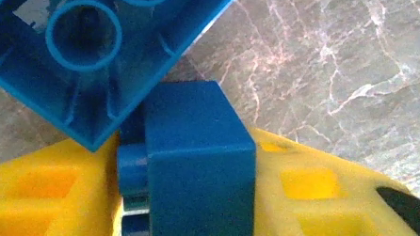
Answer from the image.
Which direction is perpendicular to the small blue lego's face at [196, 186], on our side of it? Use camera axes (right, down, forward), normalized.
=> (0.19, 0.42, -0.89)
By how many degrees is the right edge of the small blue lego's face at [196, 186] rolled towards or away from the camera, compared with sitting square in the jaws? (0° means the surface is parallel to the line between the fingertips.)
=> 8° away.
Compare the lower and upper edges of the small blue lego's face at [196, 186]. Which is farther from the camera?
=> Lower.
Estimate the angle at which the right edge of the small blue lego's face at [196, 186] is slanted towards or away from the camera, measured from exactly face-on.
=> 11° away.
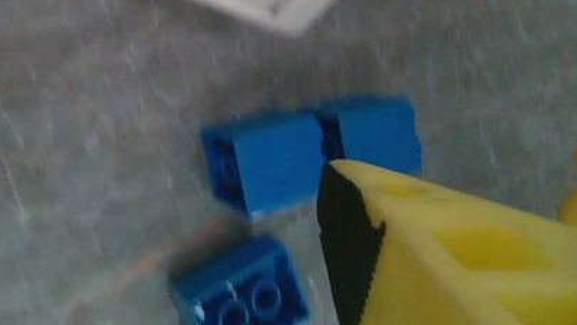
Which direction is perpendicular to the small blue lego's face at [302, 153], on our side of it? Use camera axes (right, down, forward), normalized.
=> (0.54, 0.17, -0.82)
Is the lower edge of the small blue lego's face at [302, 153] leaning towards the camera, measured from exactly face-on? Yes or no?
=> No.
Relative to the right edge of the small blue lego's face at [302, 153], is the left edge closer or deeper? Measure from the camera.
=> Closer.
